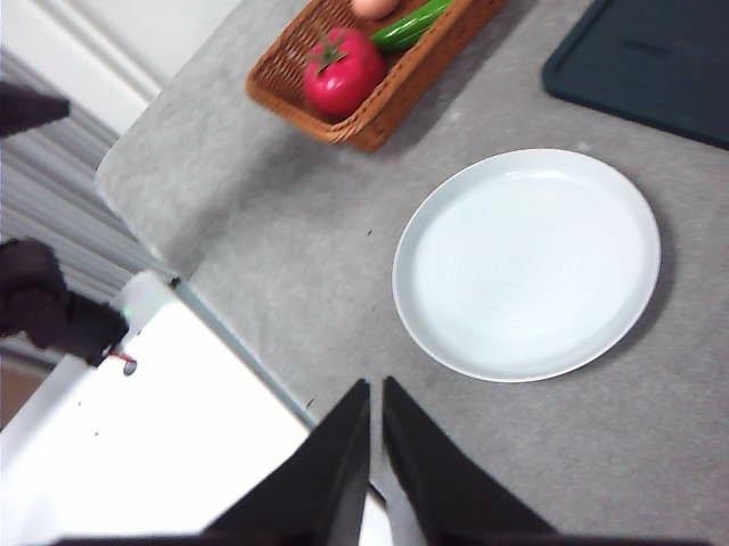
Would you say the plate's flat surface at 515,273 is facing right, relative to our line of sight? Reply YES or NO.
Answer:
NO
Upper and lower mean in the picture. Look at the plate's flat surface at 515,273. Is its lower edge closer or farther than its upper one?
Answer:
Closer
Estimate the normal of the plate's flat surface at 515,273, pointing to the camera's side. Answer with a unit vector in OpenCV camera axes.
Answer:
x=-0.45, y=-0.42, z=-0.78
